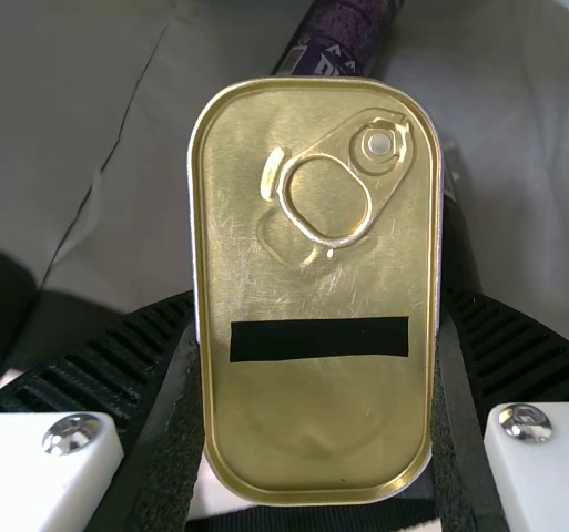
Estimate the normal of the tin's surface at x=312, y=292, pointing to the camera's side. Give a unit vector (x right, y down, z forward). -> [-0.10, 0.11, -0.99]
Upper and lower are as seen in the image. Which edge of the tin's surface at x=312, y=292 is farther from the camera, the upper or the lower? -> Lower.
